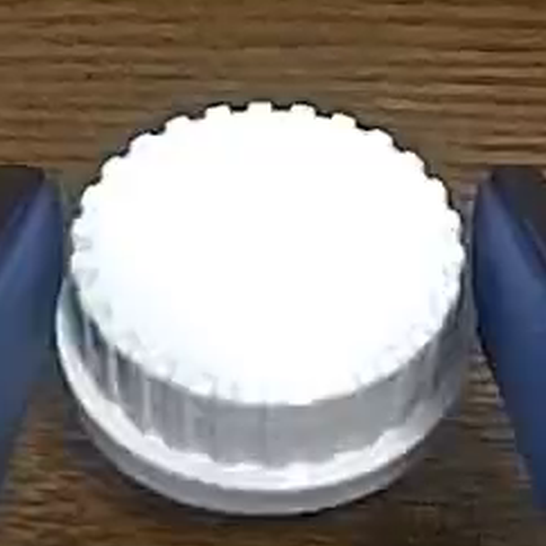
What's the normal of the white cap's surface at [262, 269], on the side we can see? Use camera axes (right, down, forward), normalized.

(0.00, -0.63, -0.78)

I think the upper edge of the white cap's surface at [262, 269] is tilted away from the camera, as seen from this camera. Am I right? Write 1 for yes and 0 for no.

1

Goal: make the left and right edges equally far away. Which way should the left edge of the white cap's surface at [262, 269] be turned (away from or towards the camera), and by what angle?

0°

